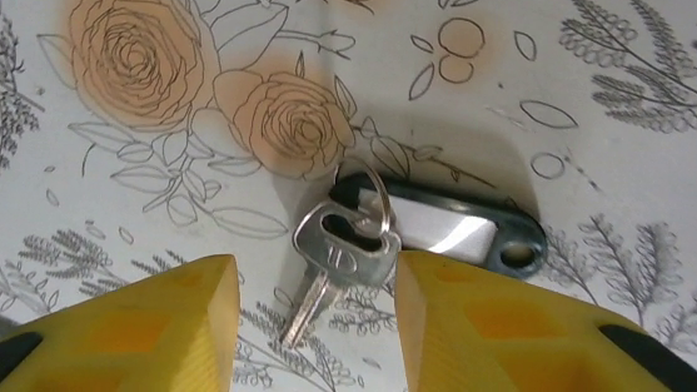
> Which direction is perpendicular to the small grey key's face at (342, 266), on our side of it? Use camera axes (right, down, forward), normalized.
x=-0.12, y=0.60, z=-0.79
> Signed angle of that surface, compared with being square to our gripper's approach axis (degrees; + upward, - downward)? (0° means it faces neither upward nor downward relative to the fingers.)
-1
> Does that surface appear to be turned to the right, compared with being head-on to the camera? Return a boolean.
False
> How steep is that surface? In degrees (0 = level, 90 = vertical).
7 degrees
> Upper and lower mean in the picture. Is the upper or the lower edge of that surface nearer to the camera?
The upper edge
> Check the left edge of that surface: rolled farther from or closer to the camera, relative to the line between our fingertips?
Farther from the camera
